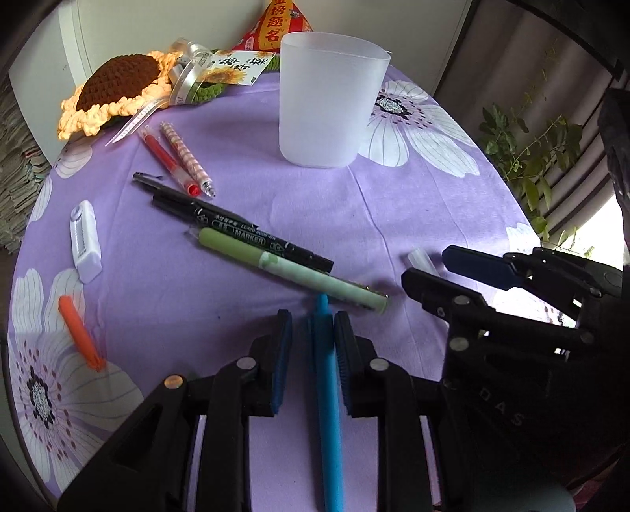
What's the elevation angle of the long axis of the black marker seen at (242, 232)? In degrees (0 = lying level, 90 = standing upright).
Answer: 2 degrees
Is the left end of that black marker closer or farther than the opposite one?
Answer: Farther
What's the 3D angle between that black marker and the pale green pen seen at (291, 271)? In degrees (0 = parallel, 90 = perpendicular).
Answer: 3 degrees
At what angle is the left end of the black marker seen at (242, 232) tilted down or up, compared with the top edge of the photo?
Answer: 22 degrees up
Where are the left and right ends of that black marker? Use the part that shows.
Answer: (153, 196) and (332, 268)
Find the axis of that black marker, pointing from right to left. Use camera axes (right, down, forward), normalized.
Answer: (-0.93, -0.37, 0.10)
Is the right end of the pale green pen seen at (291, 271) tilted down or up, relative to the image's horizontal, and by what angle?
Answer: 20 degrees down
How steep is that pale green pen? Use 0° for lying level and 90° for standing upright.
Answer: 0 degrees
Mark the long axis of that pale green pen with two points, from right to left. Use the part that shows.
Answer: (387, 305) and (196, 234)
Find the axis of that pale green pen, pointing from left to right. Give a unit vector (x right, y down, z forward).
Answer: (0.94, 0.34, -0.04)
